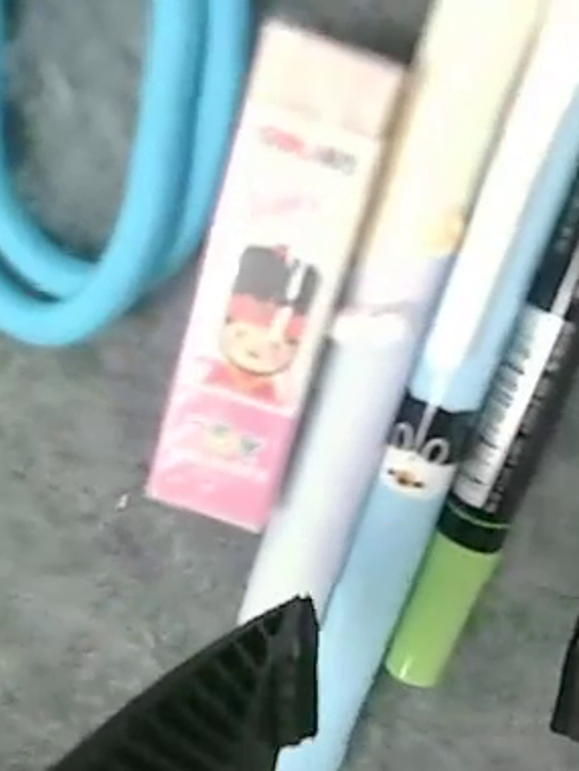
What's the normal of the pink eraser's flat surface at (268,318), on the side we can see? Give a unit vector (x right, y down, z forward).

x=-0.11, y=0.27, z=-0.96

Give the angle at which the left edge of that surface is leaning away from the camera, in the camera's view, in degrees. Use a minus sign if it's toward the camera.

8

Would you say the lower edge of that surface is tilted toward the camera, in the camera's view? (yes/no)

no

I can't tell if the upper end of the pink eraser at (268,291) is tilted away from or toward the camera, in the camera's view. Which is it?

toward

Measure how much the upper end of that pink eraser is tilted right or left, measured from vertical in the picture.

16 degrees right

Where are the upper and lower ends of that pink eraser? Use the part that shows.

(340,43) and (201,517)

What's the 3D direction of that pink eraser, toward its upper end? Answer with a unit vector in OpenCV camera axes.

x=0.29, y=-0.91, z=-0.28

